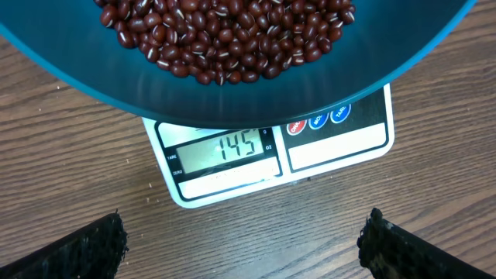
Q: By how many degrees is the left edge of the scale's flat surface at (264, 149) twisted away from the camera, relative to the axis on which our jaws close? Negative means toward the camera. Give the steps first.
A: Normal (right, down, forward): (0.08, 0.24, -0.97)
Line between the fingertips: (1.00, 0.01, 0.00)
Result: -5
